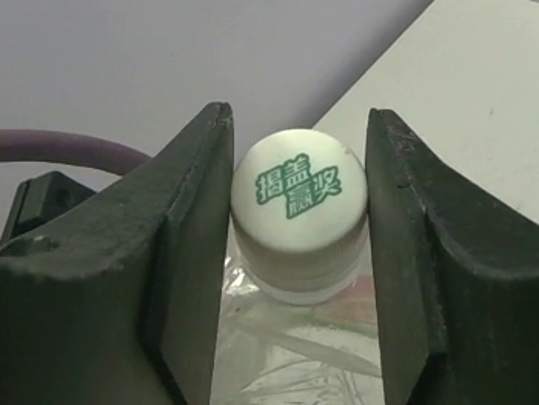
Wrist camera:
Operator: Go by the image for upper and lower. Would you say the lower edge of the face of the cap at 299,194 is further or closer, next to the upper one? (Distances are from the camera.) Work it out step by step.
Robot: Normal (right, down, forward): [-0.09, -0.40, -0.91]
Result: Closer
